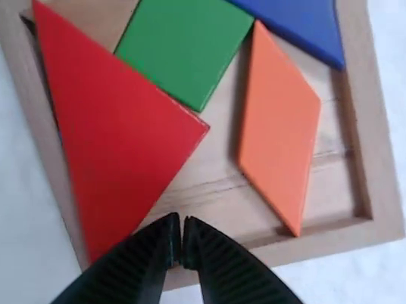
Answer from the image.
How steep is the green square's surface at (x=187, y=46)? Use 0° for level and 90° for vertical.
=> 1°.
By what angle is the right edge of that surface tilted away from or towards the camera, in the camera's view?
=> 8° towards the camera.
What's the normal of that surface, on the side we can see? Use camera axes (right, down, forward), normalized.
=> (-0.08, 0.04, -1.00)
